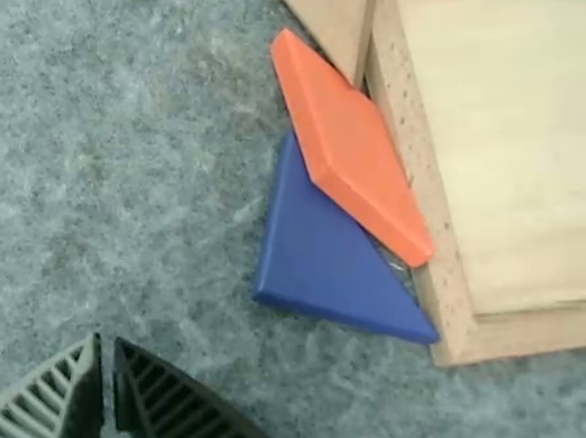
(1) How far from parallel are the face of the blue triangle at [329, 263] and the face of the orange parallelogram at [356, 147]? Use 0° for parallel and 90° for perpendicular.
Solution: 20 degrees
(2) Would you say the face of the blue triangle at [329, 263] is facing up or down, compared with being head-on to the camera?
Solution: up
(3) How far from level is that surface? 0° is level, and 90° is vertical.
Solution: 7 degrees
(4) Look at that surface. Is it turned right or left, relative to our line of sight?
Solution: right
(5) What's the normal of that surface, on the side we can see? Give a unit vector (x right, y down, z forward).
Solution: (0.39, -0.30, -0.87)
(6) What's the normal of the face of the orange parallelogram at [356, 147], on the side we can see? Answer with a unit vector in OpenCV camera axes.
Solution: (0.62, -0.46, -0.64)
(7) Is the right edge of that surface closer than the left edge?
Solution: no
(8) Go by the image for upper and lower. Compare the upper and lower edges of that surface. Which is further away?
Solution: the upper edge
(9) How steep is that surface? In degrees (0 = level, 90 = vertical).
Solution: 27 degrees
